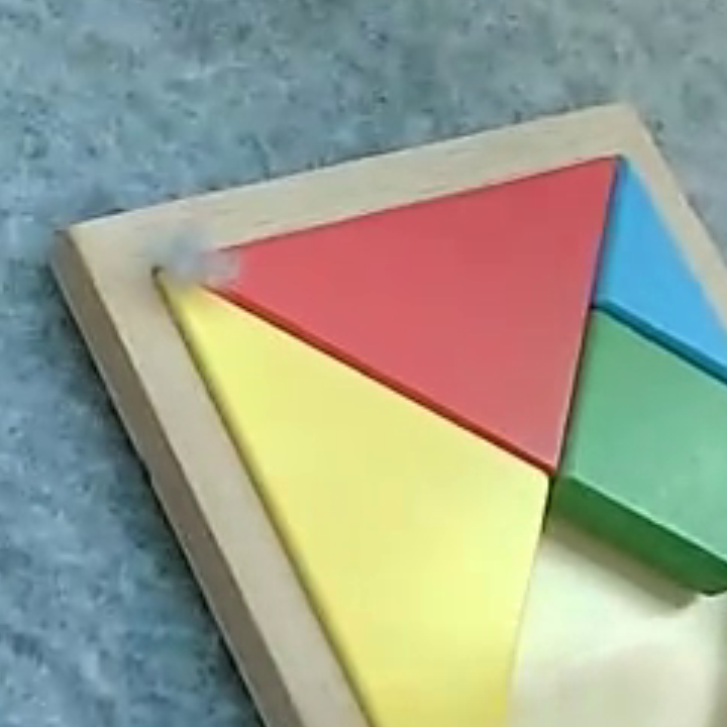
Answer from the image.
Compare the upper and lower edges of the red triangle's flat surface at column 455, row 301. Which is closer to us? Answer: lower
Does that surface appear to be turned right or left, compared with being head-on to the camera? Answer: right
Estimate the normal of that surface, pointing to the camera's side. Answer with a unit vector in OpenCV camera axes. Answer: (0.52, -0.51, -0.69)
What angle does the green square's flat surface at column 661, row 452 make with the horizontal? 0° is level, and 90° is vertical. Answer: 3 degrees
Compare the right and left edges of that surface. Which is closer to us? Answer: left
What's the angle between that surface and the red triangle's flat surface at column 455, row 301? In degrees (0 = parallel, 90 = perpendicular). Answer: 3 degrees
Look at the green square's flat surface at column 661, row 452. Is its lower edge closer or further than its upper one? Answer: closer
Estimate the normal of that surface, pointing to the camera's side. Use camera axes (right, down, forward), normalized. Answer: (0.56, -0.48, -0.68)
